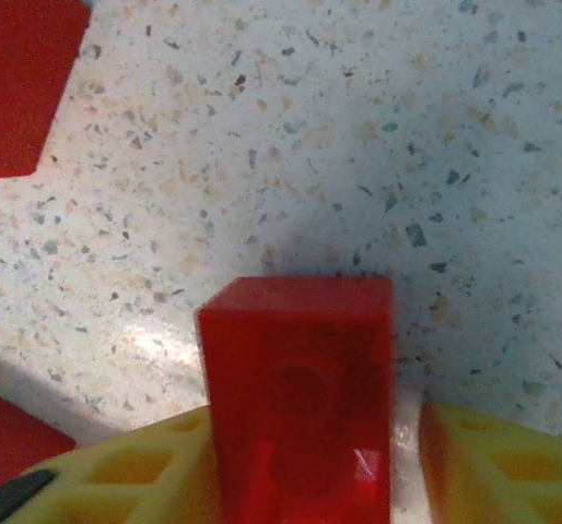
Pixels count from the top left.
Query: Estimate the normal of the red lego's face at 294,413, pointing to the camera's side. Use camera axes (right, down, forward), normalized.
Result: [-0.21, 0.24, -0.95]
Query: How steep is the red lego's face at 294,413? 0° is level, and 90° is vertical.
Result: 4°
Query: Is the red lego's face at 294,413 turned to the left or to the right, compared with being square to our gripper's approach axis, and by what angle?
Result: To the left by 7°
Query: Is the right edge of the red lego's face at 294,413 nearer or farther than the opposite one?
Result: Nearer
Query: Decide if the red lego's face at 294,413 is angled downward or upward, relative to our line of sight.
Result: Downward
